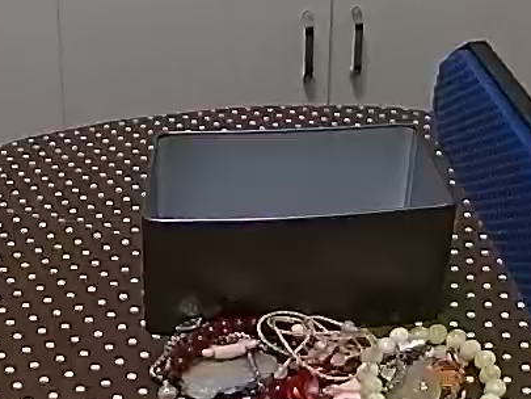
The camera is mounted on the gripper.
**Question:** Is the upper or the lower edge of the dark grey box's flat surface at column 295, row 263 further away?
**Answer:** The lower edge.

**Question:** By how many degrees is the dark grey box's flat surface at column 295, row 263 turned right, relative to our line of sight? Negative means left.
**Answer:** 6

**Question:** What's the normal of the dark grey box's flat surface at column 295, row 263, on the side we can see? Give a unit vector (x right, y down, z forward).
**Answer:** (0.05, 0.50, -0.86)

